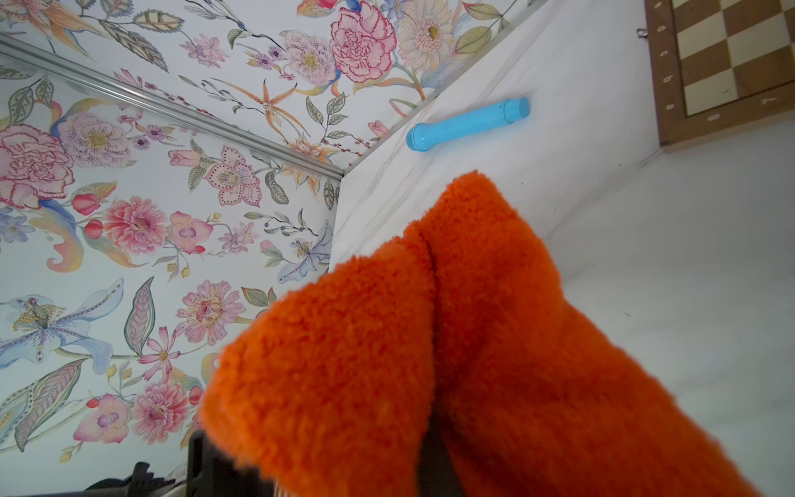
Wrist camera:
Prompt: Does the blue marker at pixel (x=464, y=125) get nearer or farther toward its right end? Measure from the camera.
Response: Nearer.

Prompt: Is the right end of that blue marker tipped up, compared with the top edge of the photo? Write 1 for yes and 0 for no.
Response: 1

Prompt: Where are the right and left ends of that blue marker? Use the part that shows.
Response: (x=529, y=105) and (x=406, y=142)

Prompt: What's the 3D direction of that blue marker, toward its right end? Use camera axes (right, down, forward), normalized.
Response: (0.61, 0.11, -0.79)

